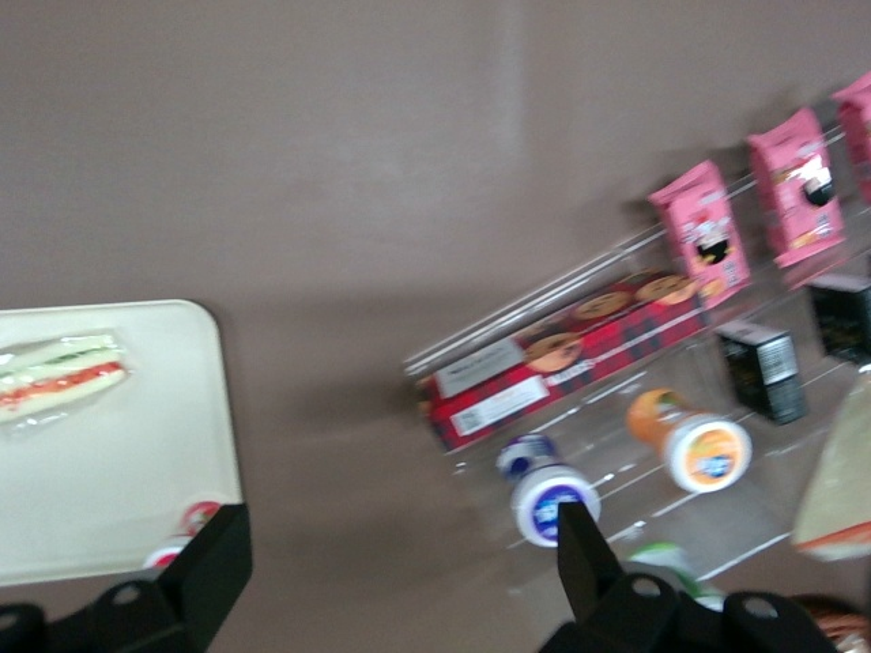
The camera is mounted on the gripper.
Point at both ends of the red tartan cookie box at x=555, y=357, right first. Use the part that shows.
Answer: x=697, y=289 and x=425, y=418
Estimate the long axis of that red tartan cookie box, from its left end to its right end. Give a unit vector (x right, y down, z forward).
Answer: [0.90, -0.43, -0.02]
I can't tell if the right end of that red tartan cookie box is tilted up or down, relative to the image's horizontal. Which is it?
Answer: up
